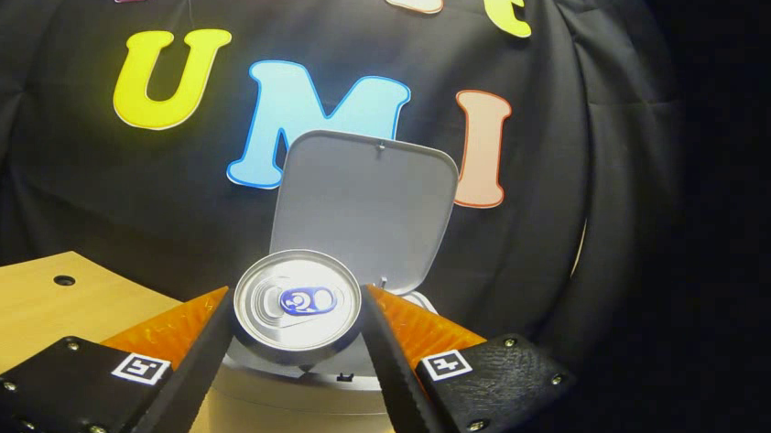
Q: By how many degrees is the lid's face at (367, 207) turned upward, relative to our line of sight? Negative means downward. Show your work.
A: Normal (right, down, forward): (0.21, 0.33, -0.92)
Result: -17
